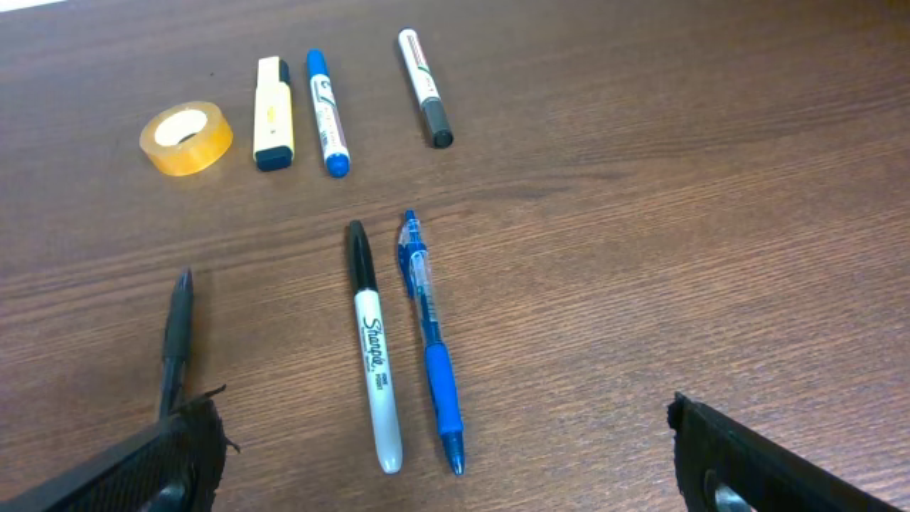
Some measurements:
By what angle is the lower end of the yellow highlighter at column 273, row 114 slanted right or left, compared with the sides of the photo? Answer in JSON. {"direction": "right", "degrees": 1}
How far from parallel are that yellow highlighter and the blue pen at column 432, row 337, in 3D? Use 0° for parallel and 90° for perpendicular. 3°
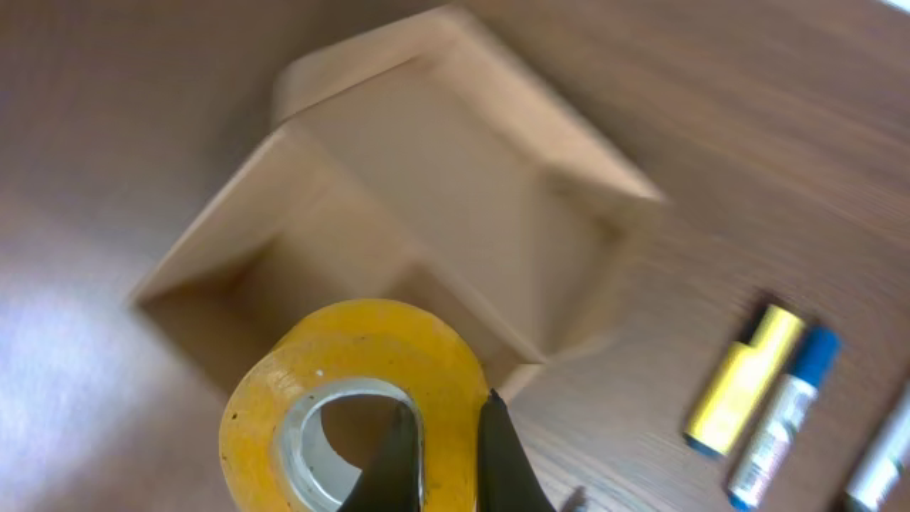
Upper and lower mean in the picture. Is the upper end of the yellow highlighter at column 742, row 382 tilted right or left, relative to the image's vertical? right
